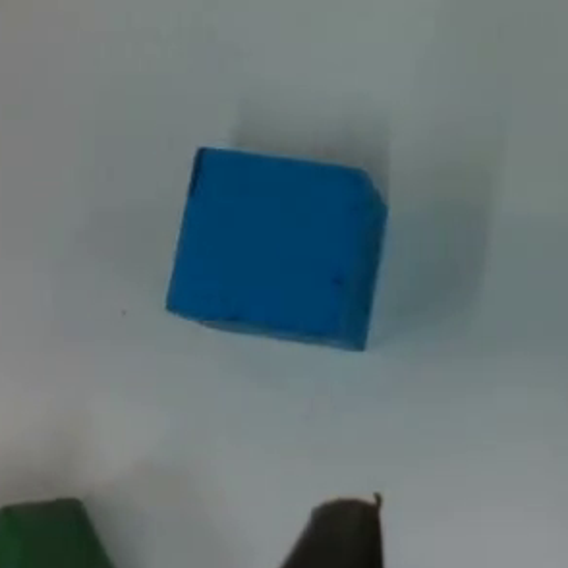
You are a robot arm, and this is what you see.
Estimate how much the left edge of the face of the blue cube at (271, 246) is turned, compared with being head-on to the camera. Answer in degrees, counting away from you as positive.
13
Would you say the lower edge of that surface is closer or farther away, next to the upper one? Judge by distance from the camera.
closer
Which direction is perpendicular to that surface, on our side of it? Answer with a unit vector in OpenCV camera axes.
x=-0.21, y=-0.17, z=-0.96
